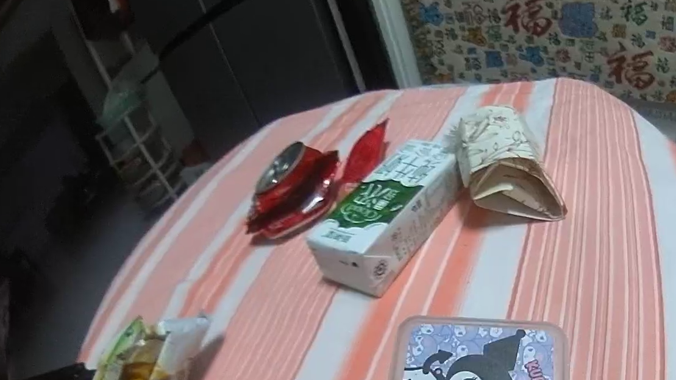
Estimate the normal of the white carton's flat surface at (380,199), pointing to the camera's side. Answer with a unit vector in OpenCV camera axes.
x=-0.30, y=-0.79, z=-0.53
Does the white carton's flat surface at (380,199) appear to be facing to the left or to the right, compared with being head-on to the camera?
left
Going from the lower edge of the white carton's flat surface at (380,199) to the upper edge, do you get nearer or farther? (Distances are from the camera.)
farther
